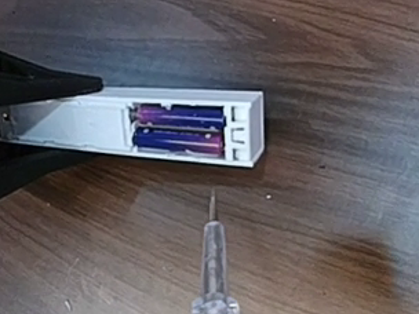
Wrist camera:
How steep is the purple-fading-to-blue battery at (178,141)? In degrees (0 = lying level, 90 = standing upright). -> 4°
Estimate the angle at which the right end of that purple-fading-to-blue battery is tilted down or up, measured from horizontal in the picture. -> down by 6°
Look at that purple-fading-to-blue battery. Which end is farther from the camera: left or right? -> the left end
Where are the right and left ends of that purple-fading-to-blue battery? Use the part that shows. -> (223,145) and (134,136)
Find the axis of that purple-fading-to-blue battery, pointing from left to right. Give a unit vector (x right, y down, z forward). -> (0.94, 0.10, -0.33)
